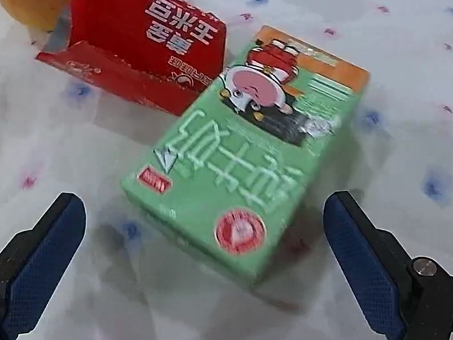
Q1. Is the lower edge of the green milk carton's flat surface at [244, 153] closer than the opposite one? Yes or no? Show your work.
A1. Normal (right, down, forward): [0.01, -0.40, -0.92]
Result: Yes

